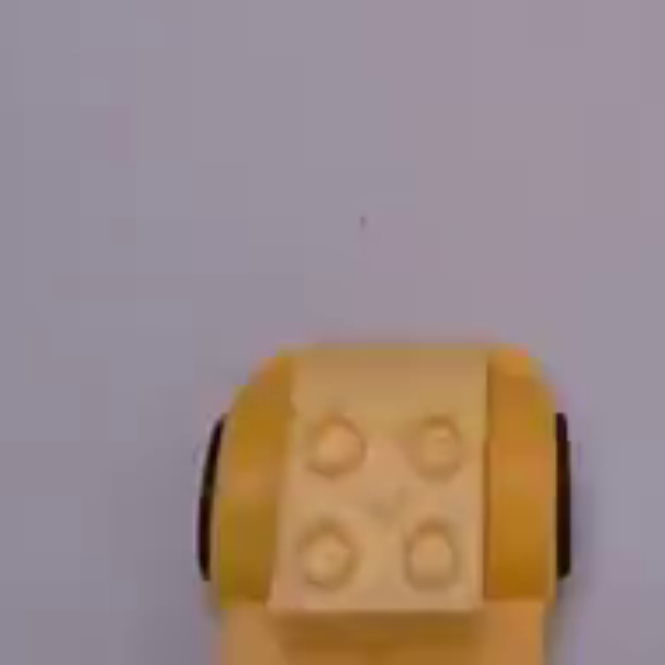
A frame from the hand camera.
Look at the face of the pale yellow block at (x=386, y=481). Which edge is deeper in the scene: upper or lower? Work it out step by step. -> Normal (right, down, forward): [-0.04, -0.38, -0.92]
Result: upper
